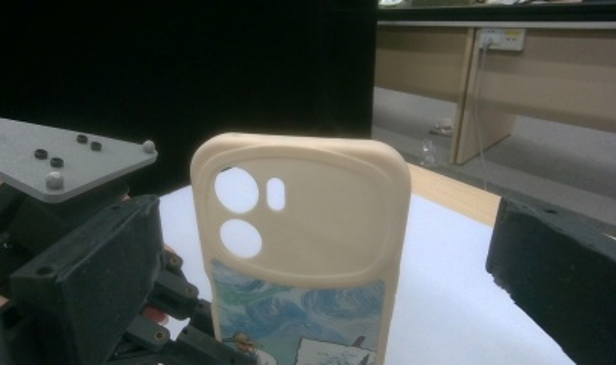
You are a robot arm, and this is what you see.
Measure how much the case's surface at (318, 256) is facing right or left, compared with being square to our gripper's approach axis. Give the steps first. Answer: Normal (right, down, forward): (-0.13, 0.40, -0.91)
Fingers: (-0.05, -0.31, 0.95)
Result: 10 deg left
